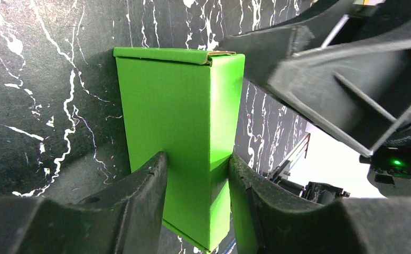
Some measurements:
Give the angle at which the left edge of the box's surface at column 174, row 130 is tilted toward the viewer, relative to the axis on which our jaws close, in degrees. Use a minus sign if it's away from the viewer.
-39
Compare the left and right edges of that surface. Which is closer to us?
right
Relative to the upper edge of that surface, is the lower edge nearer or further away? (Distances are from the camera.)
further away
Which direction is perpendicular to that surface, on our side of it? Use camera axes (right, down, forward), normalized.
(-0.61, 0.29, -0.74)
